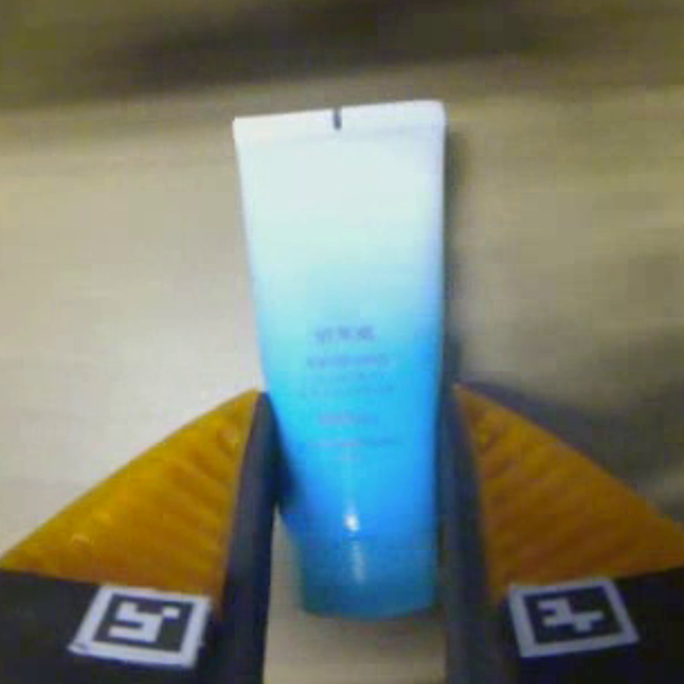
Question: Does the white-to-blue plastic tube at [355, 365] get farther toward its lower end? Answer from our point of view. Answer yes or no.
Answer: yes

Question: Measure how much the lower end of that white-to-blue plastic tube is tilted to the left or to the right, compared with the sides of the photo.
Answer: 3° to the right

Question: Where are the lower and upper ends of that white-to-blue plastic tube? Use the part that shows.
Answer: [369, 622] and [343, 103]

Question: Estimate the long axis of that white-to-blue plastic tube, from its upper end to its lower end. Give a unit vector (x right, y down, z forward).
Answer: (0.04, 0.99, 0.13)

